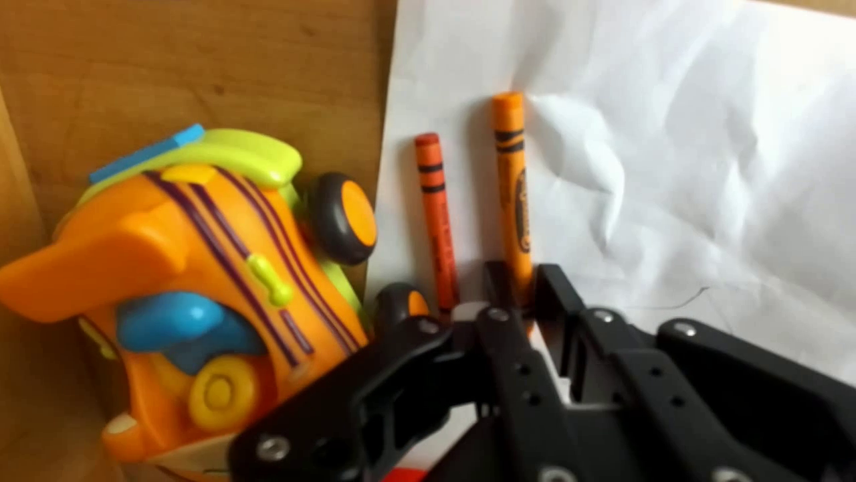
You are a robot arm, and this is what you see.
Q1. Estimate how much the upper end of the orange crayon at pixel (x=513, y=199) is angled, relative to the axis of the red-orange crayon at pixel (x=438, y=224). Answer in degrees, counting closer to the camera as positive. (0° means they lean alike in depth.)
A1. 0

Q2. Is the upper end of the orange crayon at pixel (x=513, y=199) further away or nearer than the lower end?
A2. Nearer

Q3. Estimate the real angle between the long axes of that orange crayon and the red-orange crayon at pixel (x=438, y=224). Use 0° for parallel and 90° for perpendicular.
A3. 1°

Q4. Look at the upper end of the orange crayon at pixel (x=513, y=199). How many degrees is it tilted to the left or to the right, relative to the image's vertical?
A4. To the left by 4°

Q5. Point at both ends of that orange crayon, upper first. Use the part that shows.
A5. (x=506, y=92) and (x=521, y=303)

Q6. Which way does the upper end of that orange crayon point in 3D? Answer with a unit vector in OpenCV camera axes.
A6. [-0.14, -0.89, -0.44]

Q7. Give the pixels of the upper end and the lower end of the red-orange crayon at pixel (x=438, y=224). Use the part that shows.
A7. (x=426, y=133) and (x=450, y=313)

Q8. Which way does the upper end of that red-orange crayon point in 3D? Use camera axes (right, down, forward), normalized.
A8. [-0.13, -0.89, -0.45]

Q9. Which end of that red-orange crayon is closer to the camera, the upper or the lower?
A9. The upper end

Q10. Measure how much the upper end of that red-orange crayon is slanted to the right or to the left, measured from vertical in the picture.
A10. To the left by 8°

